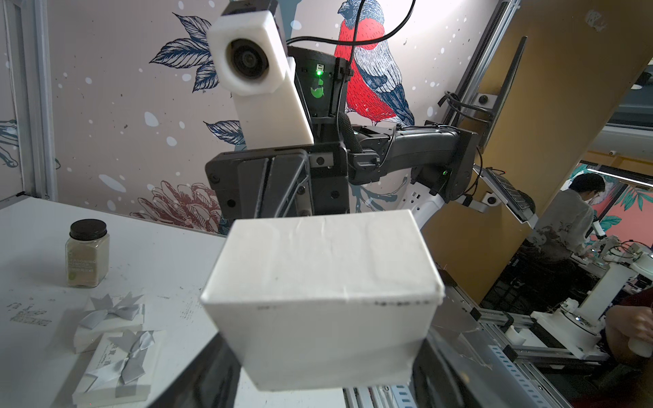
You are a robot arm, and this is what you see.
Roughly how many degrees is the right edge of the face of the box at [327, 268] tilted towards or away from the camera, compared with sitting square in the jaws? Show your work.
Normal (right, down, forward): [-0.05, -0.71, -0.70]
Line between the fingertips: [1.00, 0.00, 0.01]
Result: 3 deg towards the camera
